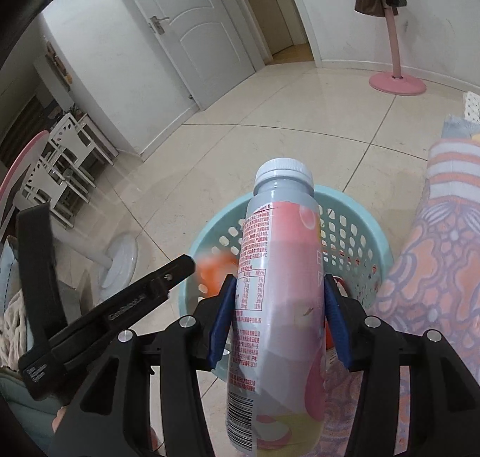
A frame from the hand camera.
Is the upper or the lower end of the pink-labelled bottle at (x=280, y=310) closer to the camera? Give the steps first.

Ends: lower (x=276, y=456); upper (x=284, y=158)
Axis, upper to lower (right, down, forward): (-0.12, 0.85, -0.51)
Result: lower

